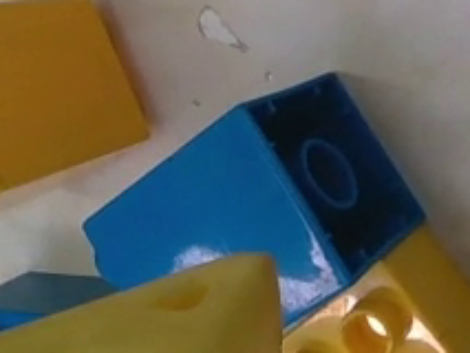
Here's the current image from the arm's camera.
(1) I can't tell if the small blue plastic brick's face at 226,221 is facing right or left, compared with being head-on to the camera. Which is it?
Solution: left
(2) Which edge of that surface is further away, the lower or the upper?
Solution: lower
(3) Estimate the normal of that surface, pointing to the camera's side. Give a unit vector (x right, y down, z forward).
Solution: (-0.54, 0.22, -0.81)
